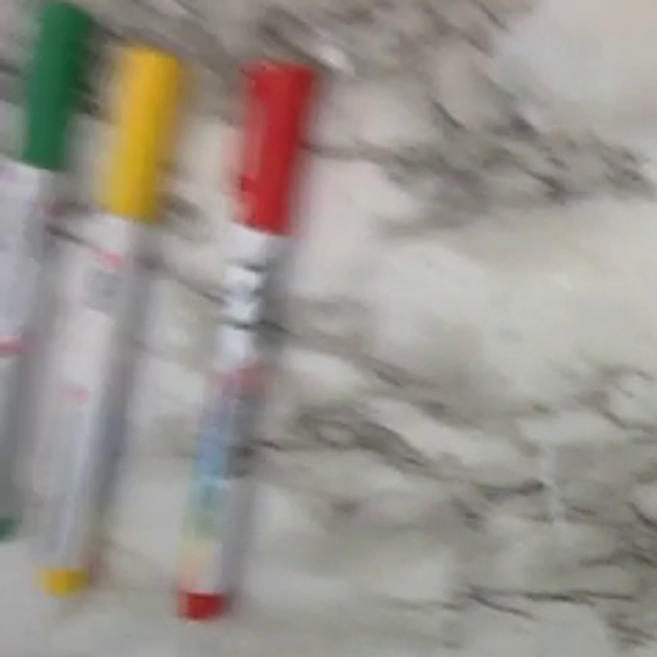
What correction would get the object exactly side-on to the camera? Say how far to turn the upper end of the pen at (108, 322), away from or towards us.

turn it away from us by 8 degrees

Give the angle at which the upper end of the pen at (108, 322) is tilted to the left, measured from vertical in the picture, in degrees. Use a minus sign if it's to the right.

-9

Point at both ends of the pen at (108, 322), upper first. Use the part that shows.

(154, 50) and (64, 594)

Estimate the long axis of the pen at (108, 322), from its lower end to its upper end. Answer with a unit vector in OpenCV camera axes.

(0.19, -0.97, -0.11)

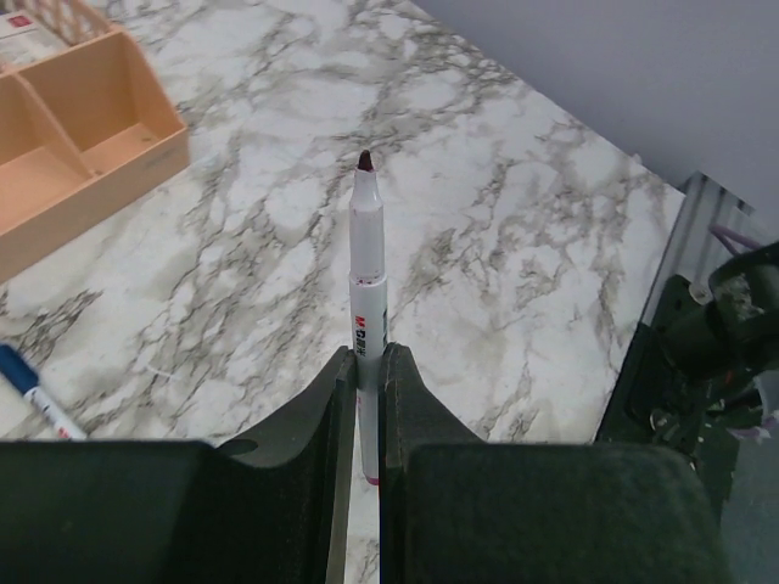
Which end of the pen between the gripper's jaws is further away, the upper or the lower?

the lower end

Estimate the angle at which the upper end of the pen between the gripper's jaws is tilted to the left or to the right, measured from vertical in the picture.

to the left by 1 degree

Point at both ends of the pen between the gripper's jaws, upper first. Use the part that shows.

(365, 151) and (371, 485)

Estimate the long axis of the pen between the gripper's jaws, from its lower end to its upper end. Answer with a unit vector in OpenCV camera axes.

(0.01, -0.82, -0.57)

